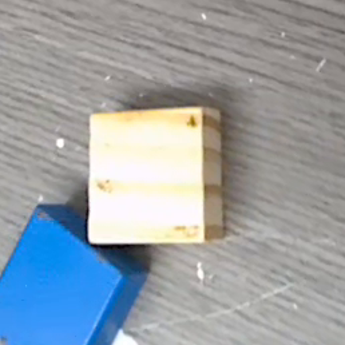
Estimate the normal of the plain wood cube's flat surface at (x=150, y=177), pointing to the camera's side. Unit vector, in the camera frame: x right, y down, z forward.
(-0.38, -0.02, -0.93)
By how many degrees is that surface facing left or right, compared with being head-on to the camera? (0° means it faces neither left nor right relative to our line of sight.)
23 degrees left
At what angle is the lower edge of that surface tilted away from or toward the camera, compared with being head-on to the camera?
1 degree toward
